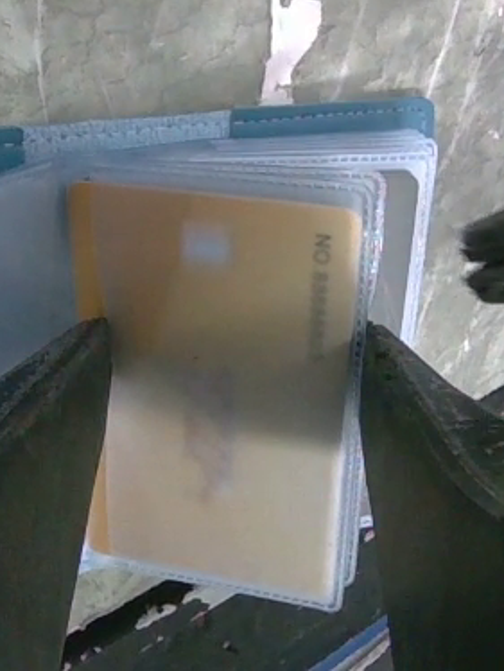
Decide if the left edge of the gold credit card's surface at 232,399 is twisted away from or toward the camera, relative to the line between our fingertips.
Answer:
Away
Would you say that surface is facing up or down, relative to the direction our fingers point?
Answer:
Up
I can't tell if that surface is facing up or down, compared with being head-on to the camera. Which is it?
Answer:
Down
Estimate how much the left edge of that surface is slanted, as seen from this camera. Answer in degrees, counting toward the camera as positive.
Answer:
-15
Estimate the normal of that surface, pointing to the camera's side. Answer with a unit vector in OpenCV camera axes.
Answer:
(-0.21, 0.43, -0.88)
